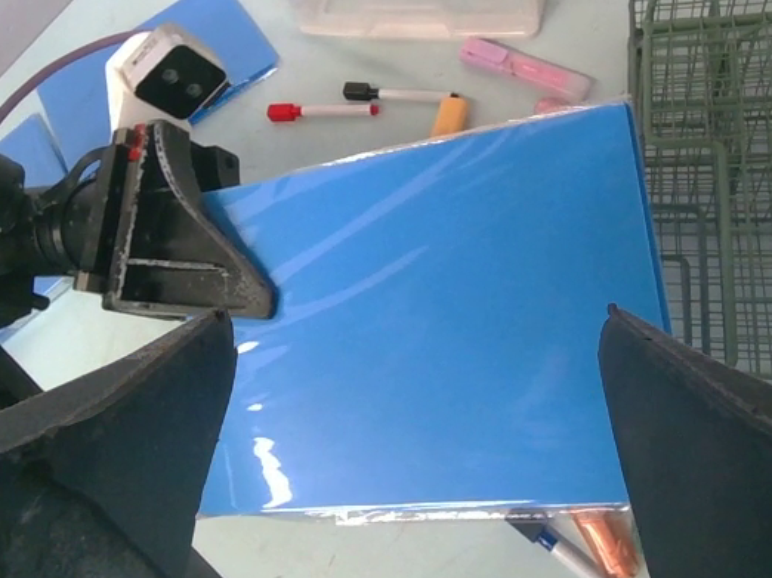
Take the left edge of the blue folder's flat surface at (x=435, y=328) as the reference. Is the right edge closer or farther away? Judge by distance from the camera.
closer

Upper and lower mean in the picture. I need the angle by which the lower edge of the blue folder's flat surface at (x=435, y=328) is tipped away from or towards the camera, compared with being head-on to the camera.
6 deg towards

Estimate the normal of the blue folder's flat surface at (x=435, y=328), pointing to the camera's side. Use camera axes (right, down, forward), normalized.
(-0.41, -0.15, -0.90)

